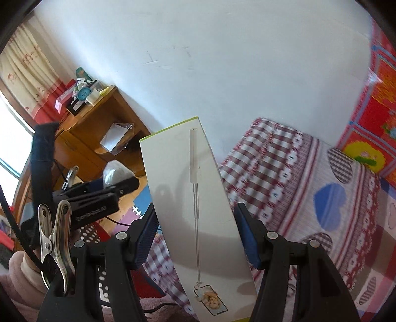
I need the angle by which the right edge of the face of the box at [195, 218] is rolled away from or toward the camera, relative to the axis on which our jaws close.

Toward the camera by 8 degrees.

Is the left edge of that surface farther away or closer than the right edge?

Farther away.

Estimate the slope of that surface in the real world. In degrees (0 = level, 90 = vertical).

18 degrees.

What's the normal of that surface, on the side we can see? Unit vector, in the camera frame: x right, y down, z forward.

[-0.13, -0.29, -0.95]

